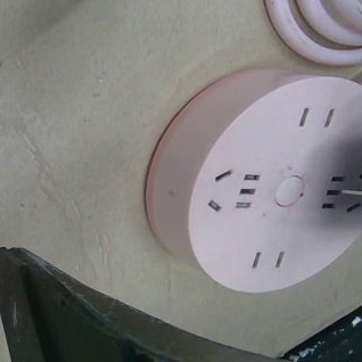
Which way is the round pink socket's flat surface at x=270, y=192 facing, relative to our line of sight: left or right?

right

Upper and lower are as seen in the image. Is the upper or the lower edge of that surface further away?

lower

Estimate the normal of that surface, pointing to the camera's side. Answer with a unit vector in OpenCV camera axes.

x=0.62, y=0.32, z=-0.71

